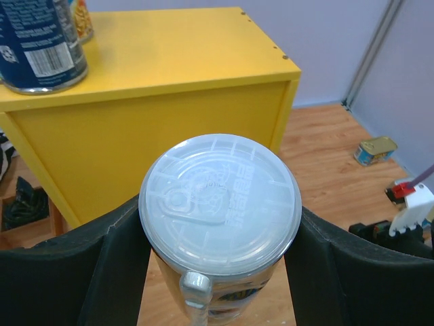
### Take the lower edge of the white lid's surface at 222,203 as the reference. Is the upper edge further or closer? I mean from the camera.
further

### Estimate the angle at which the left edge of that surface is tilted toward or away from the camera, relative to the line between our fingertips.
toward by 2°

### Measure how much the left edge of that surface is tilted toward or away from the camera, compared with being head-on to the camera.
toward by 3°

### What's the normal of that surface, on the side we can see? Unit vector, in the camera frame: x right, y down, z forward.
[0.03, -0.59, -0.80]

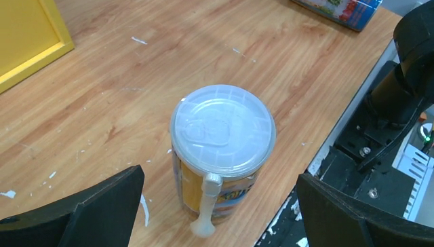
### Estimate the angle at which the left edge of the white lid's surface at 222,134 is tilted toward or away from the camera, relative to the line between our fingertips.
toward by 4°

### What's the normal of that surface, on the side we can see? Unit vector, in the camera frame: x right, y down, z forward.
[0.06, -0.45, -0.89]

